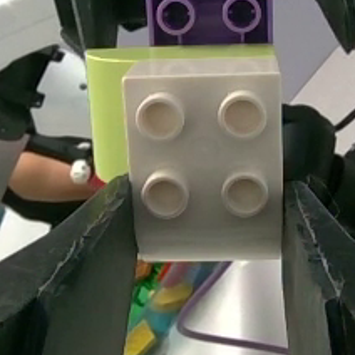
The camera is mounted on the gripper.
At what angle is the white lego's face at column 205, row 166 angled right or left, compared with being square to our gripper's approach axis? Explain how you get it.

Normal (right, down, forward): x=-0.10, y=0.32, z=-0.94
Fingers: x=0.06, y=-0.83, z=0.56
Result: 0°

